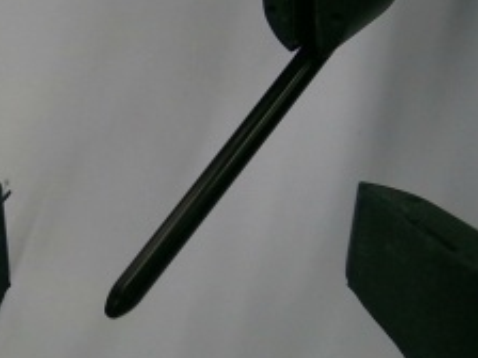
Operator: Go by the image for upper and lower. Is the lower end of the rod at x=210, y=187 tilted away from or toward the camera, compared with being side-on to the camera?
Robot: Toward
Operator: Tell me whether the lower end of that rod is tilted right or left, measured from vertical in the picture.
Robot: Left
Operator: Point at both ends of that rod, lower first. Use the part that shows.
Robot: x=109, y=315 and x=318, y=50
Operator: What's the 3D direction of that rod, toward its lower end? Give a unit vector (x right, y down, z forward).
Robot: (-0.57, 0.76, -0.32)
